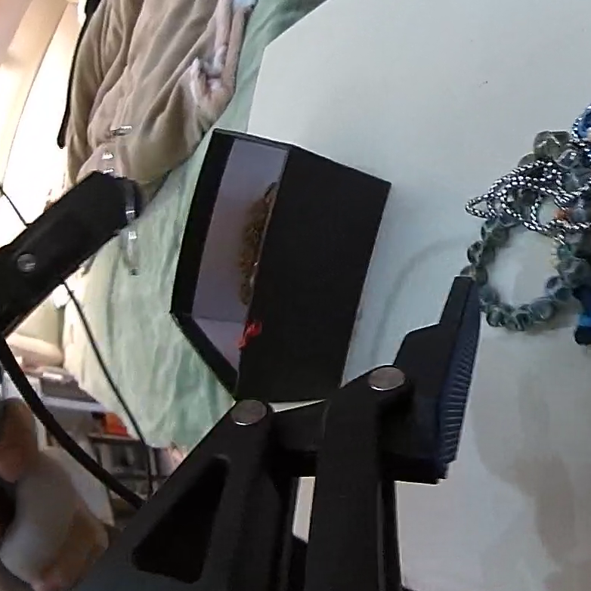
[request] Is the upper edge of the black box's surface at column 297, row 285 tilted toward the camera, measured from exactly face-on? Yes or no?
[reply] yes
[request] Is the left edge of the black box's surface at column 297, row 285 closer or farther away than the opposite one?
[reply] closer
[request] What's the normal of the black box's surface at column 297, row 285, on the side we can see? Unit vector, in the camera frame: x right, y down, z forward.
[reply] (0.50, 0.32, -0.81)
